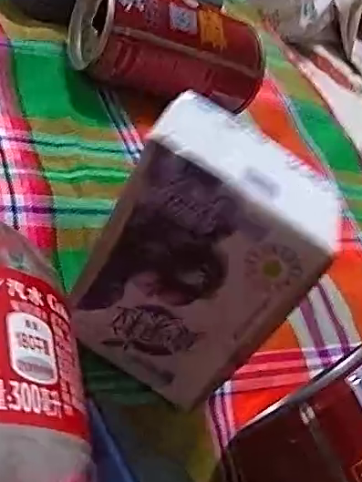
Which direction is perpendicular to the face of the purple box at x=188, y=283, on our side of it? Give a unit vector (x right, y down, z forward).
[-0.23, 0.56, -0.80]

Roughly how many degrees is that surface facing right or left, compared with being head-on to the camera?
17 degrees left.

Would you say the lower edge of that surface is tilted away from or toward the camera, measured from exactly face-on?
Away from the camera.

